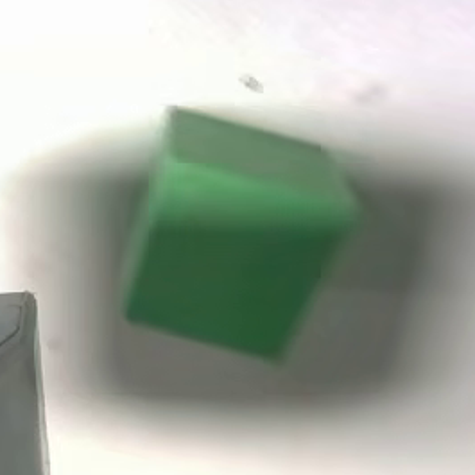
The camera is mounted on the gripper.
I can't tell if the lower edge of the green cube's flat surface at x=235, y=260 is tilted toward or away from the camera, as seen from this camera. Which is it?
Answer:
away
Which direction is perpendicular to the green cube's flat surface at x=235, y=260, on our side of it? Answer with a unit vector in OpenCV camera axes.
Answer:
(0.07, 0.40, -0.92)
